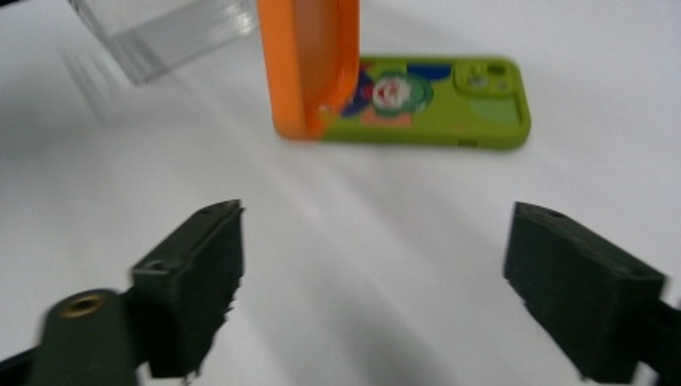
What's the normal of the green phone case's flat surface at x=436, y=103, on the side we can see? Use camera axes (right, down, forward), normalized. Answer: x=-0.11, y=-0.58, z=-0.81
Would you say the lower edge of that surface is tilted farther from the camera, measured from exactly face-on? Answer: No.
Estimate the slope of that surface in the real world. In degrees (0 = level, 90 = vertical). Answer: 1°.
